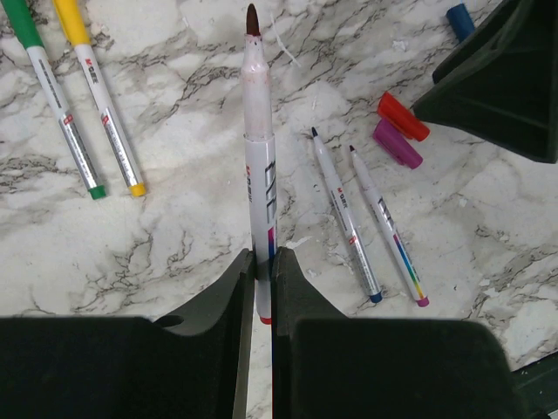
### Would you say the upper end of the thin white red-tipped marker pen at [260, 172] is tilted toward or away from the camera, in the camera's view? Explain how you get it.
Ends: upper [252, 4]; lower [267, 324]
Axis, lower to upper (right, down, forward): x=-0.01, y=-0.82, z=-0.57
Result: Toward the camera

